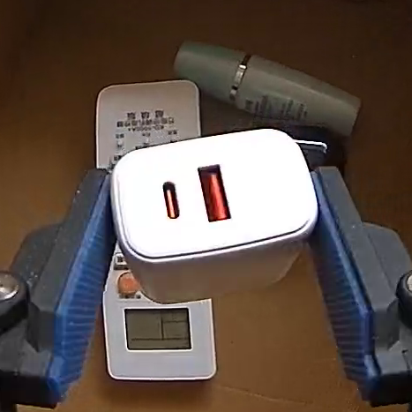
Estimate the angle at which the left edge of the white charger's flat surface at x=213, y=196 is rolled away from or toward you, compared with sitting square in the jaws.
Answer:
2 degrees away
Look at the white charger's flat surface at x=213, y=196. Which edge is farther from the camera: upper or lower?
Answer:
upper
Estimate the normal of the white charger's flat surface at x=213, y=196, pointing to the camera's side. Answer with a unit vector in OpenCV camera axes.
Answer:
(-0.03, -0.36, -0.93)
